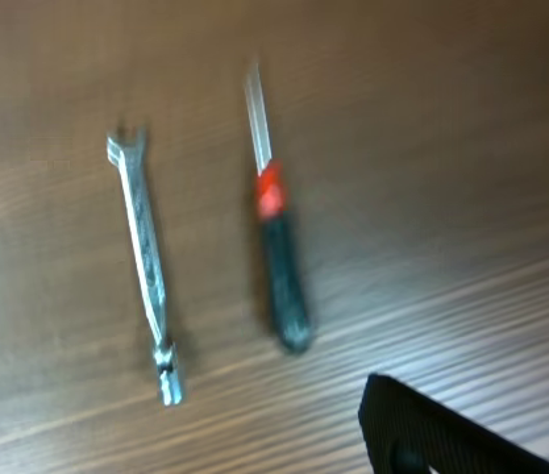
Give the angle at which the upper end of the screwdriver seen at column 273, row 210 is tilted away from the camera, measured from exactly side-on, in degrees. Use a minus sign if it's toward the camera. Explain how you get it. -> Ends: upper column 250, row 65; lower column 295, row 353
Axis, lower to upper (right, down, forward): [-0.15, -0.98, -0.12]
Result: -4
